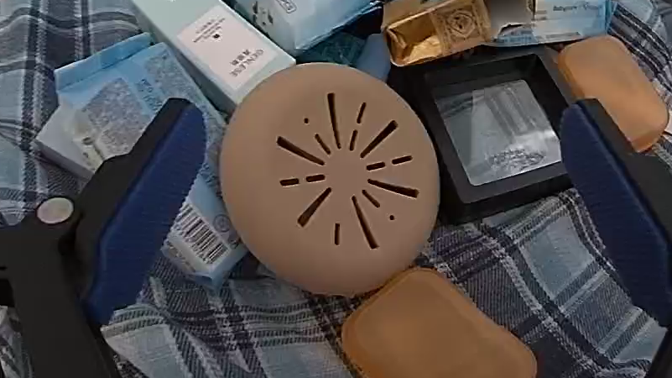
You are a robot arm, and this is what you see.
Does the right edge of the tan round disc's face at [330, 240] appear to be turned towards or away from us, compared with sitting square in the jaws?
away from us

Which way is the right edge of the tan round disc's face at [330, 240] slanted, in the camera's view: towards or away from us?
away from us

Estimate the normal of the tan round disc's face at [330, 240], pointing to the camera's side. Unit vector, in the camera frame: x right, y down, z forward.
[0.47, -0.18, -0.86]

